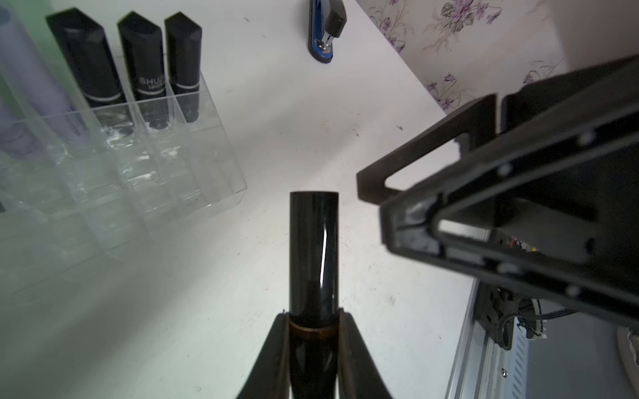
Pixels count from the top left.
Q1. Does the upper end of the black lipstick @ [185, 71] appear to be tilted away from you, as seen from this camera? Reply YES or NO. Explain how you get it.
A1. Ends: upper [182, 12]; lower [187, 122]
Axis, lower to upper (right, down, forward): x=0.42, y=-0.48, z=-0.77
Result: NO

